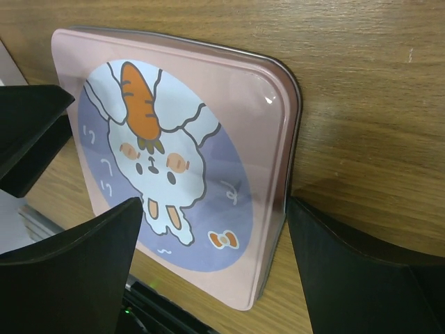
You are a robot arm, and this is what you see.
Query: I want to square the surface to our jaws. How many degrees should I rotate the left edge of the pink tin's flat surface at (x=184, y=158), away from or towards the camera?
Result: Turn it towards the camera by 32°
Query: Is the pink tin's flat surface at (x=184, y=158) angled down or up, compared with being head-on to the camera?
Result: Down
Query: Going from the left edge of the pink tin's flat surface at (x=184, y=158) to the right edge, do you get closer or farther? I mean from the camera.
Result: Closer
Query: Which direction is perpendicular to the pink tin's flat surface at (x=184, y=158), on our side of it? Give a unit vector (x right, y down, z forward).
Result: (-0.53, 0.43, -0.73)
